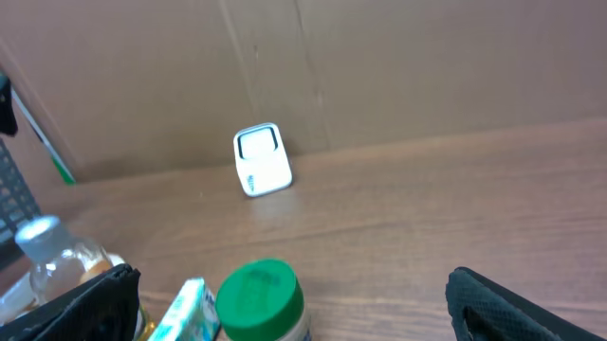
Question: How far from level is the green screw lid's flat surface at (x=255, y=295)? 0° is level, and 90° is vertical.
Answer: 1°

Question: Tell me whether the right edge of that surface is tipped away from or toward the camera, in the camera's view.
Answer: toward

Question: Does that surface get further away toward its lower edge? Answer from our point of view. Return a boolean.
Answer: false

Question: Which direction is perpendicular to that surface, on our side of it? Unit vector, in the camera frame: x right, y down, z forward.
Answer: x=-0.24, y=-0.87, z=-0.44

